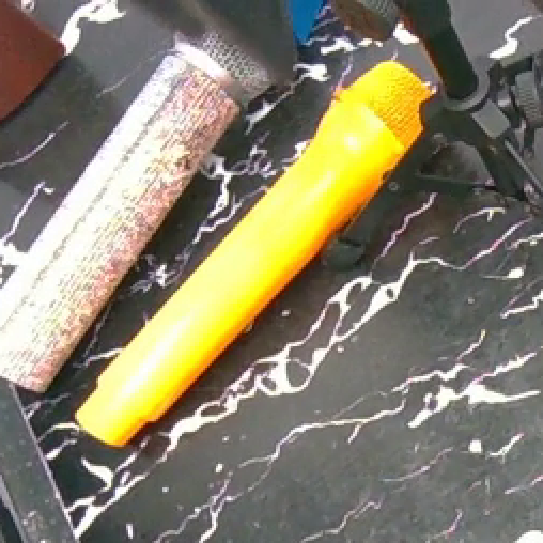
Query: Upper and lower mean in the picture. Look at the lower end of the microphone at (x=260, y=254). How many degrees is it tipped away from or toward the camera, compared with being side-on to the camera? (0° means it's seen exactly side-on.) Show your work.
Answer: Ends: lower (x=99, y=440); upper (x=417, y=75)
Axis, upper to lower (right, down, forward): (-0.64, 0.76, 0.09)
Result: 5° away
